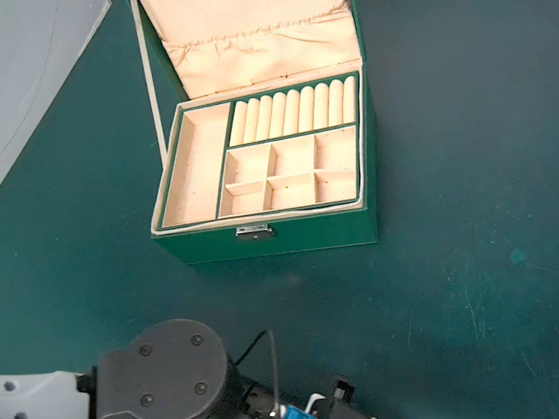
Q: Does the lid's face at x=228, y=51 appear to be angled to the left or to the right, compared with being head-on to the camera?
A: To the left.
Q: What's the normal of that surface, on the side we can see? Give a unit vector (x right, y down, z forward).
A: (-0.09, 0.38, -0.92)
